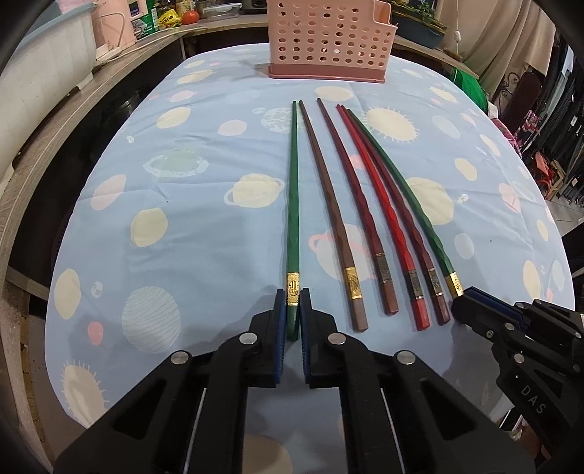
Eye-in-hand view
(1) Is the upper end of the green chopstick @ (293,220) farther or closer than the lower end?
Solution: Farther
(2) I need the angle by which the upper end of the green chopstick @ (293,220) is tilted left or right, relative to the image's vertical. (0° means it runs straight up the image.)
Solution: 0 degrees
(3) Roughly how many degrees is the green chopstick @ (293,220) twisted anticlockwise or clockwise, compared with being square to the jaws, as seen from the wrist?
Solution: Clockwise by 1 degree
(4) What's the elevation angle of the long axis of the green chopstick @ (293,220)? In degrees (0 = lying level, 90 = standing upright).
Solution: 1 degree
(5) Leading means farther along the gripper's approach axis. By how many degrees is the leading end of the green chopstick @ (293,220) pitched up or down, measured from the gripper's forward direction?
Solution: Up by 47 degrees
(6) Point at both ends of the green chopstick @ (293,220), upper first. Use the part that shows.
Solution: (294,101) and (292,341)
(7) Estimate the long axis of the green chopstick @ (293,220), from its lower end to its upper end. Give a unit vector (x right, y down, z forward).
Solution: [0.01, -0.89, 0.46]
